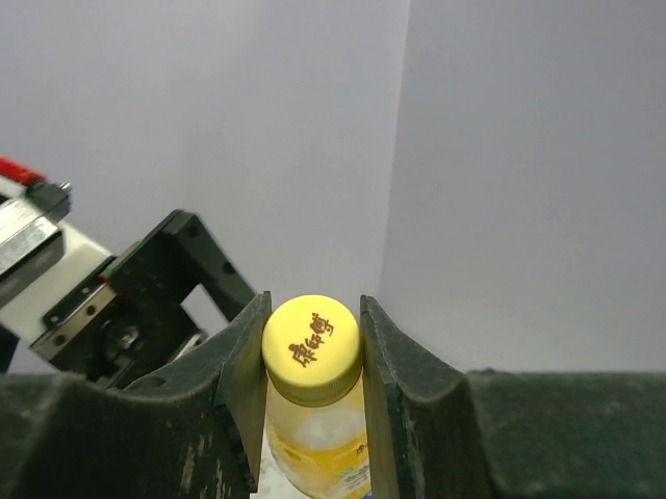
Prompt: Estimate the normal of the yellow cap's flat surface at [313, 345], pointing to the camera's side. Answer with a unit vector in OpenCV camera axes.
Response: [0.00, -0.56, -0.83]

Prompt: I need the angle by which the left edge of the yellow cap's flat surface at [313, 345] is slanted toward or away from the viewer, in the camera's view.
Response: away by 2°

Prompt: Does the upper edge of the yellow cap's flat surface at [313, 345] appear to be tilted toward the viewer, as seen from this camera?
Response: no

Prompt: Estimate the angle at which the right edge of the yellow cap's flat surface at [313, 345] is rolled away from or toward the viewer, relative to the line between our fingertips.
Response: away by 2°

